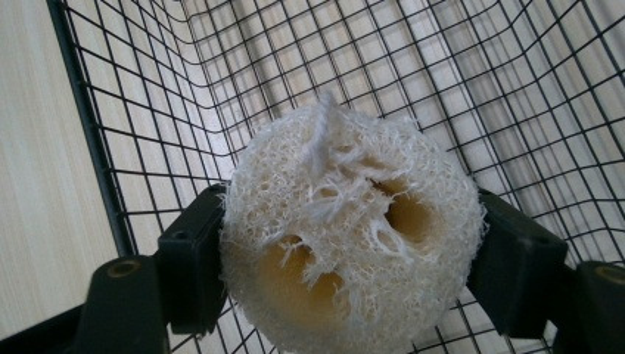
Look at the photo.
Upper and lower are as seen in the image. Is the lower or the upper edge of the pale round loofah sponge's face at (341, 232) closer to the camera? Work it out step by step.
Normal (right, down, forward): (-0.06, 0.16, -0.99)
Result: Upper
